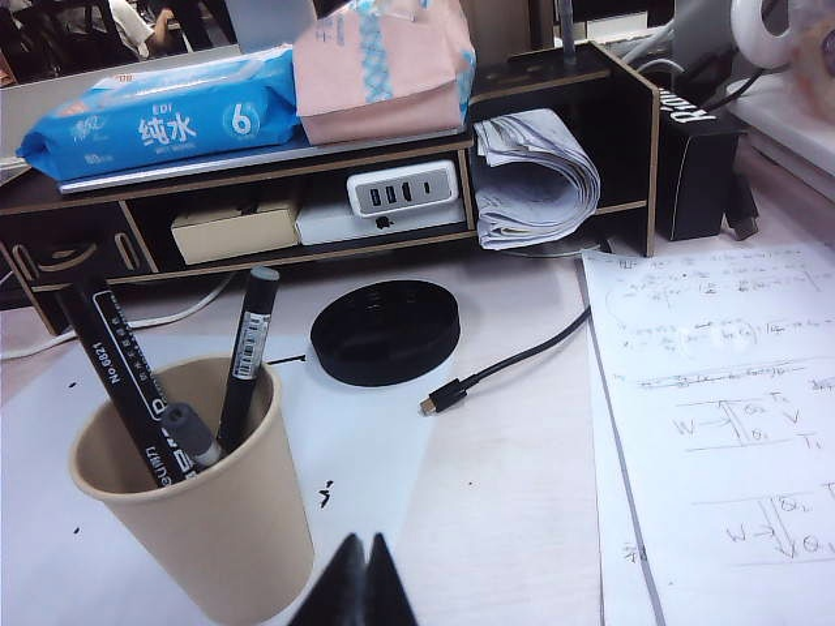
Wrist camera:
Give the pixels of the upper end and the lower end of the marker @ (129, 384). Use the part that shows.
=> (82, 280) and (174, 485)
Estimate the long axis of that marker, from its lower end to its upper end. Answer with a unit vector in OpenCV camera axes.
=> (-0.38, -0.92, -0.07)
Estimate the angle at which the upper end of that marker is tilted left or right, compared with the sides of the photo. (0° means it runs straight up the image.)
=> 24 deg left.
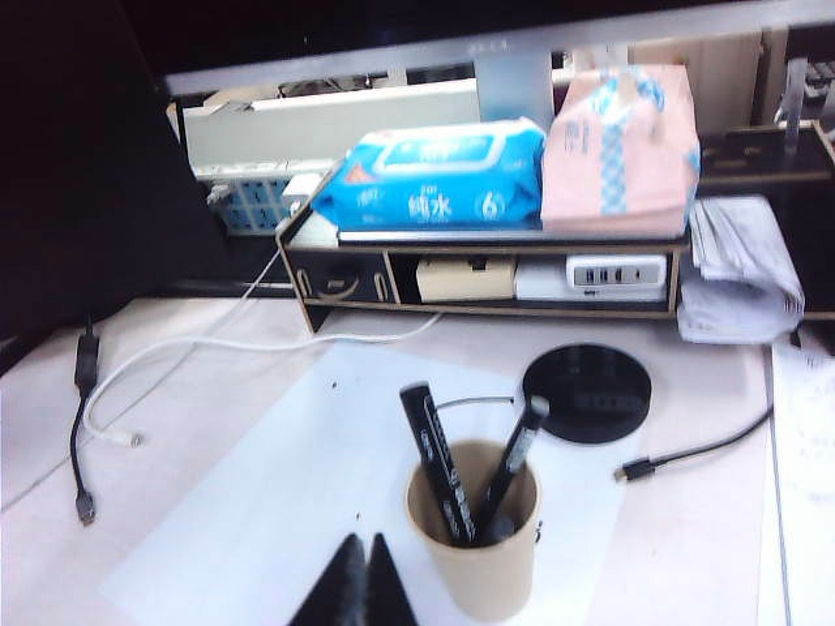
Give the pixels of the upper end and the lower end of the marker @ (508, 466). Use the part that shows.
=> (541, 397) and (473, 539)
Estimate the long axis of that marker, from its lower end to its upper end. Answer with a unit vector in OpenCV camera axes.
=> (0.31, -0.86, -0.40)
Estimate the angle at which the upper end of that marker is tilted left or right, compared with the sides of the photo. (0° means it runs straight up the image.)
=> 26 deg right.
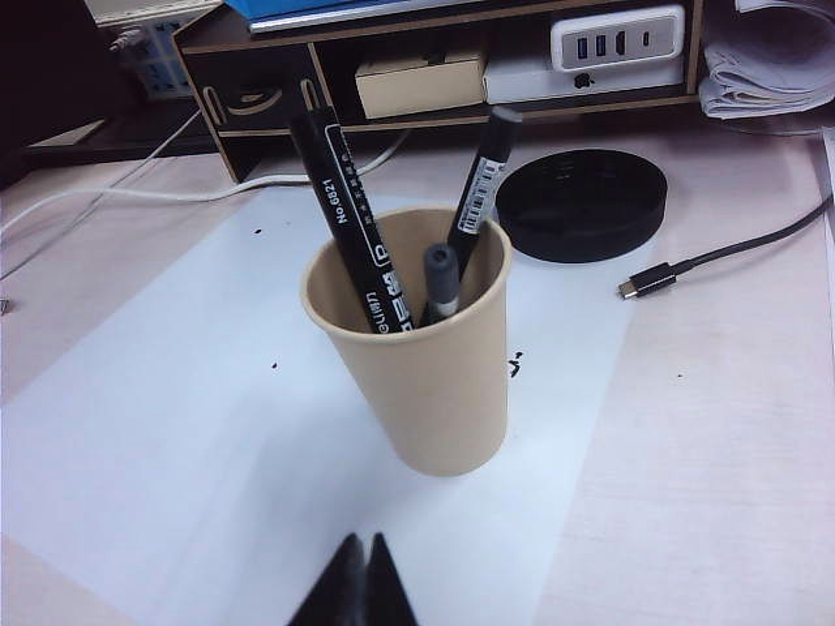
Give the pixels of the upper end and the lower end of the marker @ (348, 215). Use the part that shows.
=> (294, 84) and (398, 334)
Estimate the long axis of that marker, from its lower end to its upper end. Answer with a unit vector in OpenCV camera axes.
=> (-0.37, -0.91, -0.19)
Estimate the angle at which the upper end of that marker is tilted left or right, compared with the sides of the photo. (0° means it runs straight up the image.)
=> 22 deg left.
